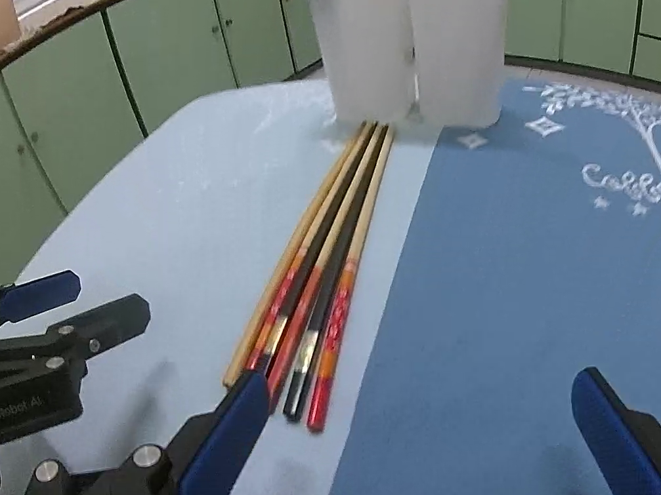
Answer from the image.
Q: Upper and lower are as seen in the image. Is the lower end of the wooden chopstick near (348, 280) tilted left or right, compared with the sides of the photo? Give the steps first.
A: Ends: lower (311, 431); upper (391, 130)
Result: Left
